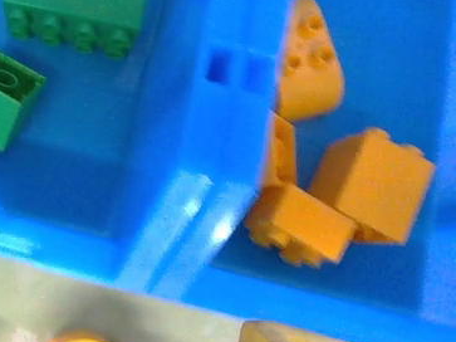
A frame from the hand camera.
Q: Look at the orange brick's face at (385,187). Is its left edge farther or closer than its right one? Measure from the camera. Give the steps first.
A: Normal (right, down, forward): [0.34, -0.14, -0.93]
Result: closer
